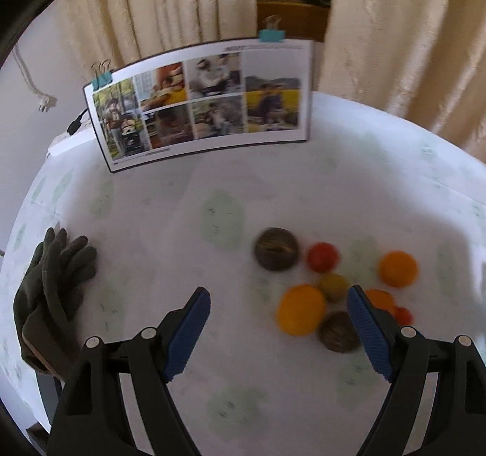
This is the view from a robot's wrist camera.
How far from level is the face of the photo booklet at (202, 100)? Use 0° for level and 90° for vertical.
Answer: 72 degrees
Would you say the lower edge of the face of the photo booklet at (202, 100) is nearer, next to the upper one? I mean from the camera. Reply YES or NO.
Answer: NO
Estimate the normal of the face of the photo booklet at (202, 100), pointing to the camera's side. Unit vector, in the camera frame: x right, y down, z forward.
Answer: [0.06, 0.72, -0.69]
